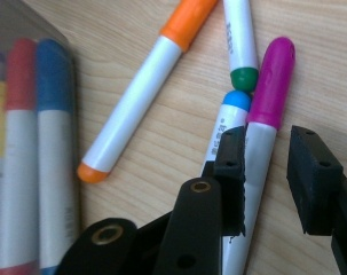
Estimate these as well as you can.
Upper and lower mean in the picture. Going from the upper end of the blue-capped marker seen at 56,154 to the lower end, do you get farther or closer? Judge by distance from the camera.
closer

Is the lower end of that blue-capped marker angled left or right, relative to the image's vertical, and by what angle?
right by 3 deg

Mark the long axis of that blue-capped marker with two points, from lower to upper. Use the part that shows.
62,271 and 51,40

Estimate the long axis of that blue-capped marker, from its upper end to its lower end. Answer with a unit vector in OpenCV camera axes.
(0.13, 0.97, -0.22)

